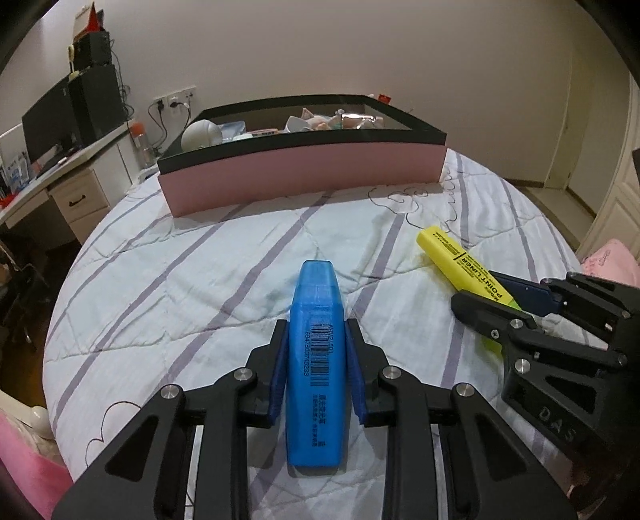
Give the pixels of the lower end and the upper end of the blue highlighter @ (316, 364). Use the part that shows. (312, 466) and (318, 260)
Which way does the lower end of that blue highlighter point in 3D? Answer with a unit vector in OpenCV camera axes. (-0.02, 0.82, -0.57)
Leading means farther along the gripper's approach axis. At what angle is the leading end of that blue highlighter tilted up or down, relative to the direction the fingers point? 41° up
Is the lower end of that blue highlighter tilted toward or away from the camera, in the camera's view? Toward the camera
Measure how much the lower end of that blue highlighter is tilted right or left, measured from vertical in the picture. 2° left
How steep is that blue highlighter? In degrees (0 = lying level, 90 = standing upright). 10°
